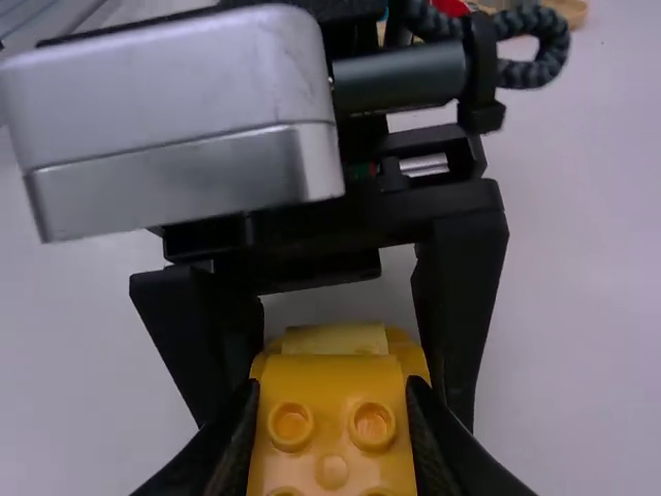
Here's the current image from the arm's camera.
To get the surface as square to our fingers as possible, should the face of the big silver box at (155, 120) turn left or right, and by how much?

turn it right by 1°

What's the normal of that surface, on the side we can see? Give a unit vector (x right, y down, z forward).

[-0.03, 0.19, -0.98]

